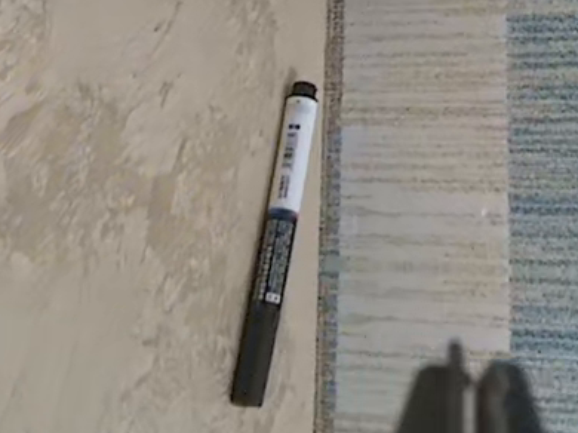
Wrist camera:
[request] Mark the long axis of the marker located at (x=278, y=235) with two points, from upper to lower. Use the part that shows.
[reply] (x=308, y=81) and (x=245, y=407)
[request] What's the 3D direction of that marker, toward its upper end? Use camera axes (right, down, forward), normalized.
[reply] [0.17, -0.95, 0.28]
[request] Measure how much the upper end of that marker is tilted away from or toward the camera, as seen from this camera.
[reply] 15° away.
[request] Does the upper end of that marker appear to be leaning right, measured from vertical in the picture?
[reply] Yes.
